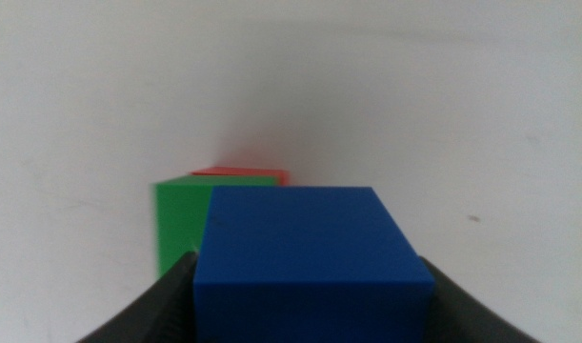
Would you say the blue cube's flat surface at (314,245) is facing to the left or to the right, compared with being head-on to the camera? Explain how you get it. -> Normal (right, down, forward): [0.10, -0.96, -0.28]
Result: to the right
